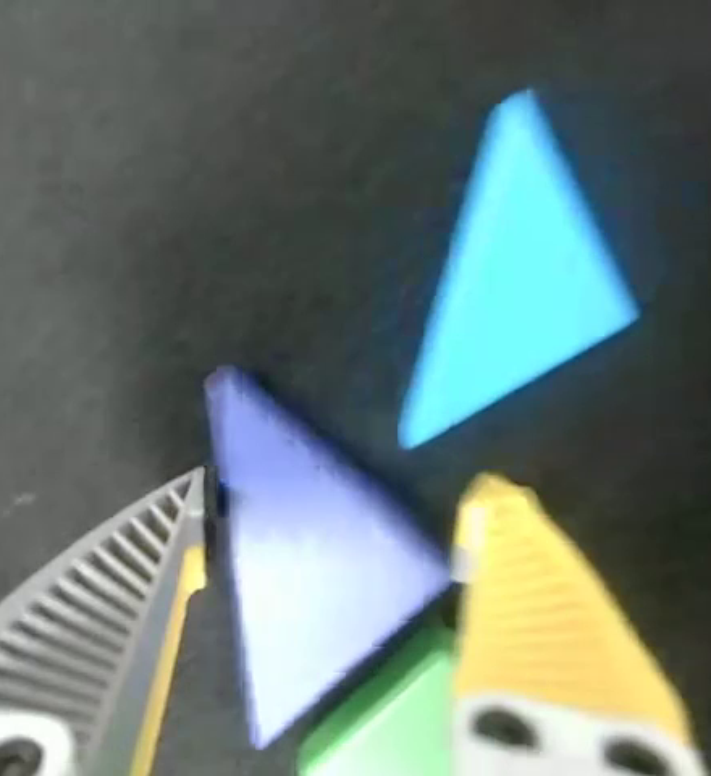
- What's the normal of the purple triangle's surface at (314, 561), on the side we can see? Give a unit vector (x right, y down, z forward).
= x=0.00, y=0.29, z=-0.96
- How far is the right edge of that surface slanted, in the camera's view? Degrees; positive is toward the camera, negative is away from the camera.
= 4
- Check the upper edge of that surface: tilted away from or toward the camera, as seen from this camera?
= toward
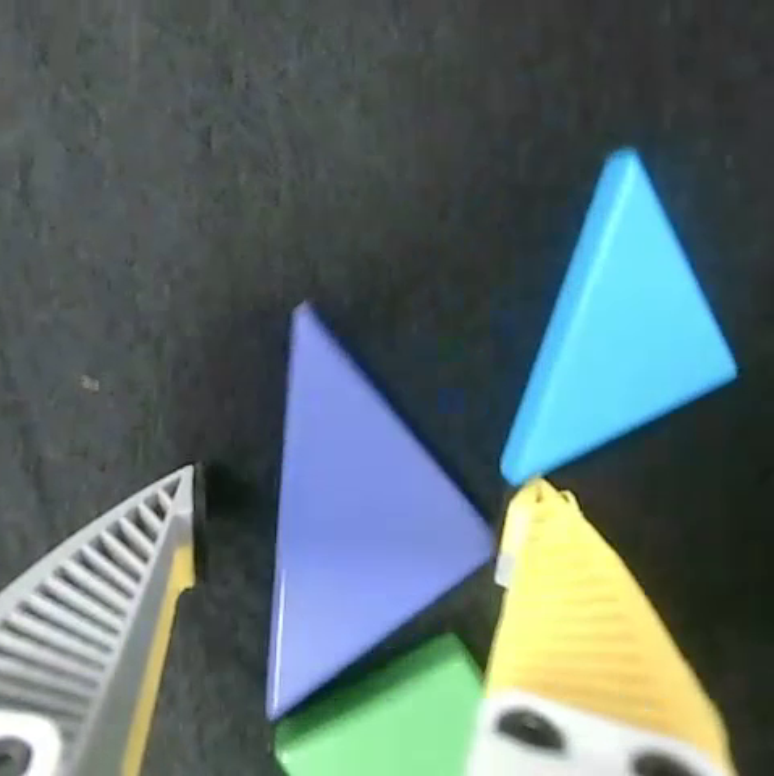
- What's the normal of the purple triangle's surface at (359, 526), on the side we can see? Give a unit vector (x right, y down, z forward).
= x=0.08, y=0.19, z=-0.98
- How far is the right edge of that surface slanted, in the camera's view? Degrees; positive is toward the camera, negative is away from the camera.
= -2
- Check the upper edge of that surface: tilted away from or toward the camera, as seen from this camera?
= toward
